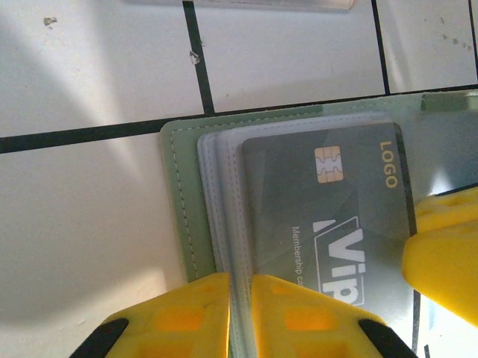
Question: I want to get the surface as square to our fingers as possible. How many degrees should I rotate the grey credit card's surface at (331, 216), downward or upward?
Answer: Turn it 25 degrees downward

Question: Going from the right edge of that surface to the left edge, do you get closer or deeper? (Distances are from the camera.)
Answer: Closer

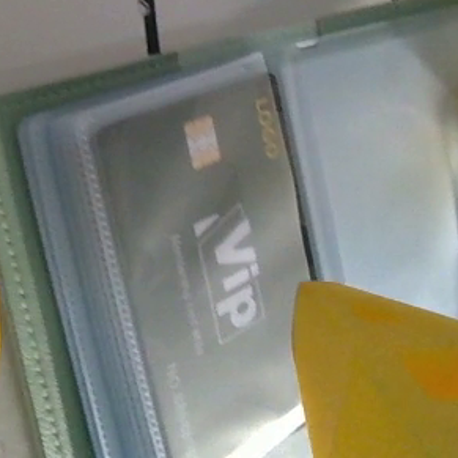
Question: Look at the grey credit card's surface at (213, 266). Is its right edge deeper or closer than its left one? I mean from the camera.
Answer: Deeper

